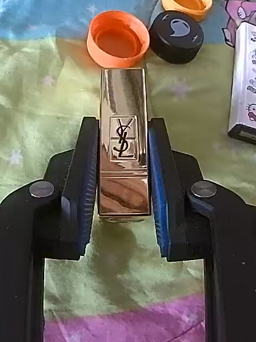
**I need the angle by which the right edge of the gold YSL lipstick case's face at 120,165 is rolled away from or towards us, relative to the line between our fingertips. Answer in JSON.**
{"direction": "towards", "degrees": 1}

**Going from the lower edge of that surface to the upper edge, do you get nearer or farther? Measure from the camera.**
Farther.

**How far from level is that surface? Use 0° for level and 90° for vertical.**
16 deg.

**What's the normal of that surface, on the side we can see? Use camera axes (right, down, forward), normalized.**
[0.01, -0.16, -0.99]

